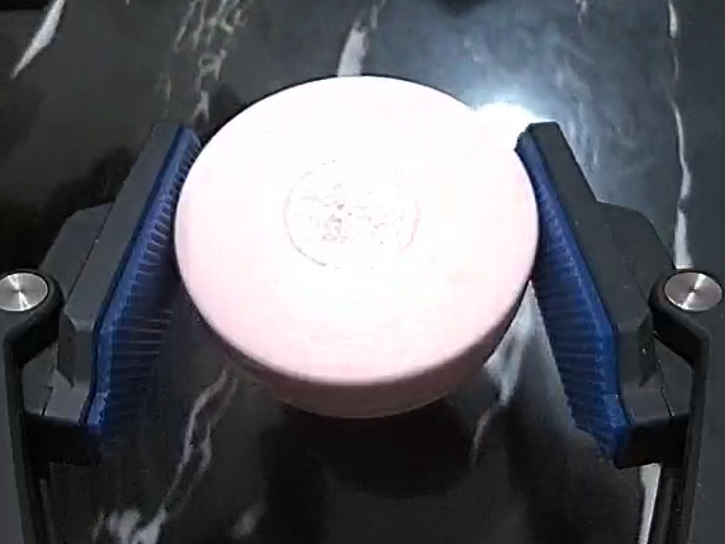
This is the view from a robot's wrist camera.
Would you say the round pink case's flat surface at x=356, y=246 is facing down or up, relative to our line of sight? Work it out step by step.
Normal (right, down, forward): [-0.05, -0.40, -0.92]
Result: up
